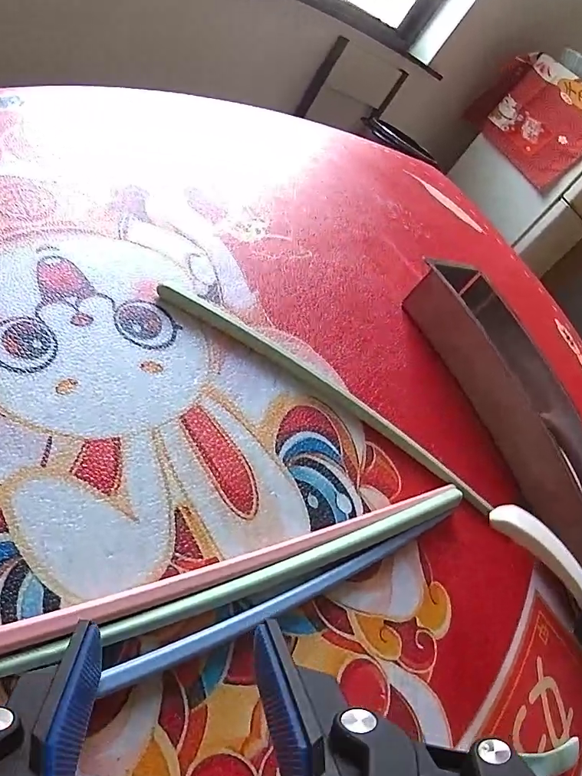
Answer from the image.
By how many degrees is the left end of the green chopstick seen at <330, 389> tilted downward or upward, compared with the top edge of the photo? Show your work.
Ends: left <158, 285>; right <489, 512>
Result: 34° up
